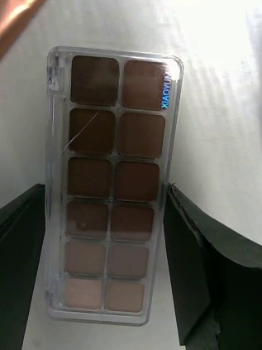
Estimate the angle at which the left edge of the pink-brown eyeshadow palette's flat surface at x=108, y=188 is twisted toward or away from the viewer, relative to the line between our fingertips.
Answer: away from the viewer by 1 degree
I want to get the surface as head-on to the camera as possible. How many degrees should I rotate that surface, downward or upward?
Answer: turn it upward by 22 degrees
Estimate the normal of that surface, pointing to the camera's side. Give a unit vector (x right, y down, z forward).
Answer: x=0.01, y=0.34, z=-0.94
